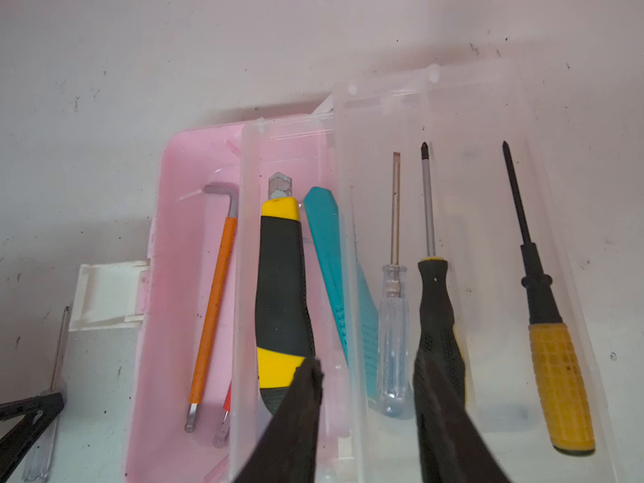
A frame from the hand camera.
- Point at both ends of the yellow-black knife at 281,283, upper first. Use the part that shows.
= 280,173 and 283,413
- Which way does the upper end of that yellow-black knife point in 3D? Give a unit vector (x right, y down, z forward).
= (-0.07, -0.97, 0.23)
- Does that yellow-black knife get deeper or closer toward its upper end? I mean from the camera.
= Deeper
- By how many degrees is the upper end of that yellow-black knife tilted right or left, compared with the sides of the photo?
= Left by 1 degree
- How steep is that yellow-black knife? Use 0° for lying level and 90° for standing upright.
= 2 degrees
